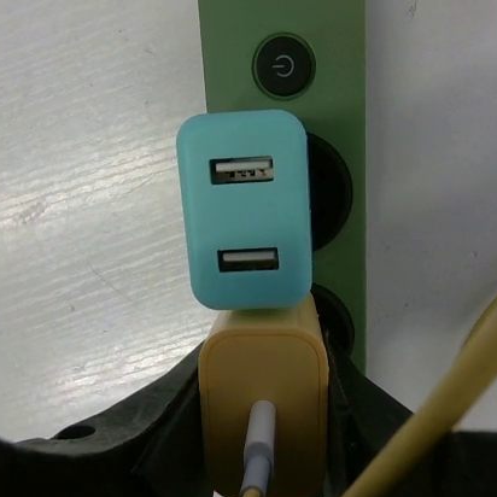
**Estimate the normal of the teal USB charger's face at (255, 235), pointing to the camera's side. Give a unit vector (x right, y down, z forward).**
(-0.08, 0.31, -0.95)

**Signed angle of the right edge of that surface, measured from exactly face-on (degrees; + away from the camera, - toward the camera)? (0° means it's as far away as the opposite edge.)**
-4

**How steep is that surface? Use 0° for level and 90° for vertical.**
6°

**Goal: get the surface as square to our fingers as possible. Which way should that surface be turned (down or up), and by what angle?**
turn it down by 28°

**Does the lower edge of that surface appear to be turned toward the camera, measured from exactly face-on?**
nope

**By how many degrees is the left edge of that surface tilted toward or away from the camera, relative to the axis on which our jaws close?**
toward by 1°

